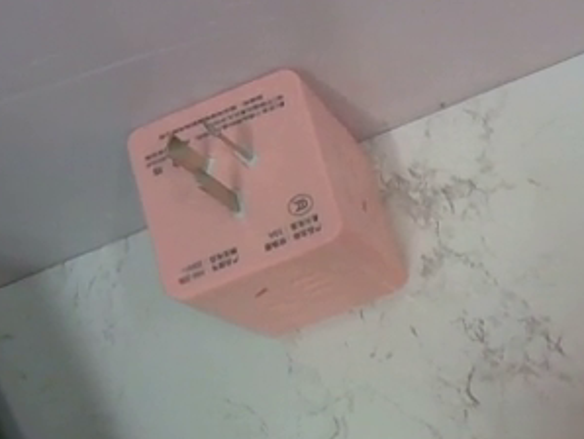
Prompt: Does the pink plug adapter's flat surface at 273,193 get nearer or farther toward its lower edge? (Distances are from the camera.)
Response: nearer

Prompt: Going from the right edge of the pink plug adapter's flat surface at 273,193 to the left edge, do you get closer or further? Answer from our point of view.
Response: further

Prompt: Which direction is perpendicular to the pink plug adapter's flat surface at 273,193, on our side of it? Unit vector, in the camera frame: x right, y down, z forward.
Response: (-0.41, -0.28, -0.87)

